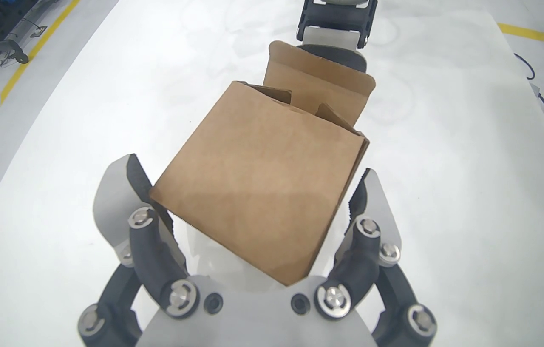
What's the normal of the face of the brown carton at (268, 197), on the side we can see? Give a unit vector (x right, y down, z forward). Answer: x=0.12, y=-0.24, z=-0.96
